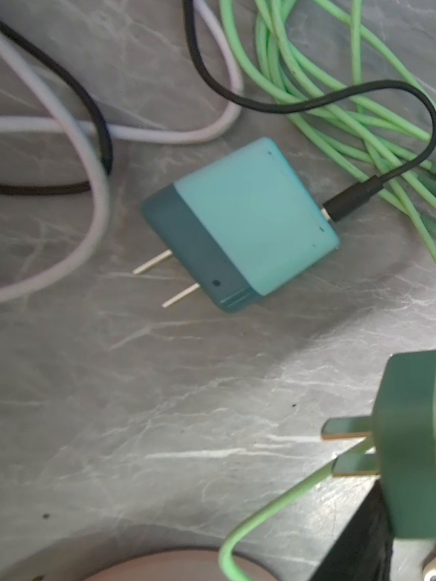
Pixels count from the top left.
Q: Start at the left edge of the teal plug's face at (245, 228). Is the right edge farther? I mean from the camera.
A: No.
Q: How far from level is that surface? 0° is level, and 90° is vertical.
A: 1°.
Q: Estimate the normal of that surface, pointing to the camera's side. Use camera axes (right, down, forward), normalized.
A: [-0.29, 0.11, -0.95]
